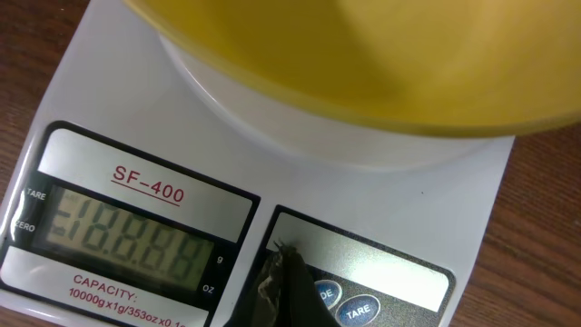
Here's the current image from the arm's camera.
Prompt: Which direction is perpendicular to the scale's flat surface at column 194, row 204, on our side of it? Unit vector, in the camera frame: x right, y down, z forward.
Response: (0.08, 0.04, -1.00)

